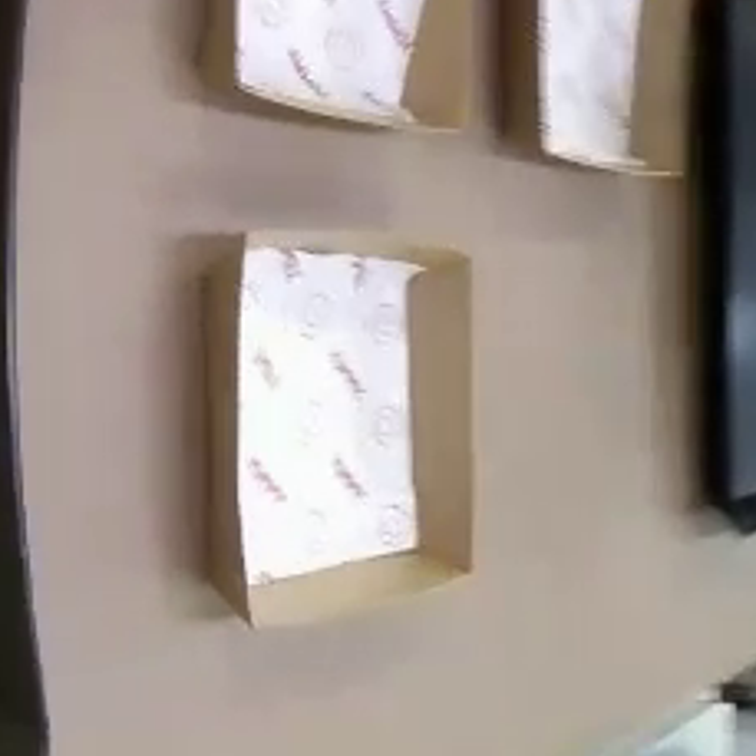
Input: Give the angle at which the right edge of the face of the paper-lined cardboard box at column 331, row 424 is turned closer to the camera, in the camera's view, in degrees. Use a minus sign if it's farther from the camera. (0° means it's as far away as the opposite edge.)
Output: -46
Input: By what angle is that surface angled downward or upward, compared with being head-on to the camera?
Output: down by 2 deg
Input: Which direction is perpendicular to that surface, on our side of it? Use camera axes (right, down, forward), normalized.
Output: x=0.74, y=0.01, z=-0.67
